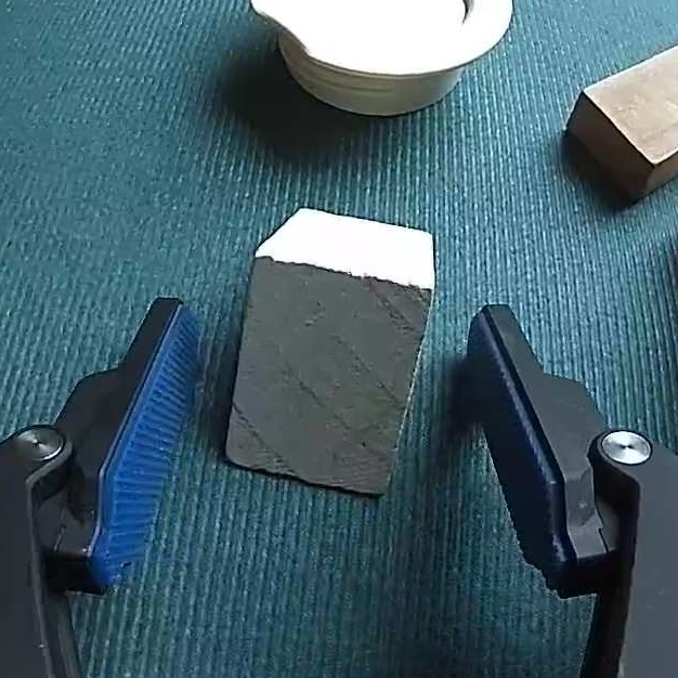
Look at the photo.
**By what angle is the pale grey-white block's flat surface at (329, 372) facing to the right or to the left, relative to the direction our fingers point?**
10 deg to the left

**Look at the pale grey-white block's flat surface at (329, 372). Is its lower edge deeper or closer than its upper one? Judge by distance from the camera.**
Deeper

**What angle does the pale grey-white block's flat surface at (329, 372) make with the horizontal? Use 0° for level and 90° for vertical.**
45 deg

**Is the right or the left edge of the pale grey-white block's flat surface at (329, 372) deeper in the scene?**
The left edge

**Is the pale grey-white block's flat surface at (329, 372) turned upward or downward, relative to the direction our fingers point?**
Upward

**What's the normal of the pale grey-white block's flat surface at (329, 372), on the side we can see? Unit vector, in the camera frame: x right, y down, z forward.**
x=-0.14, y=0.36, z=-0.92

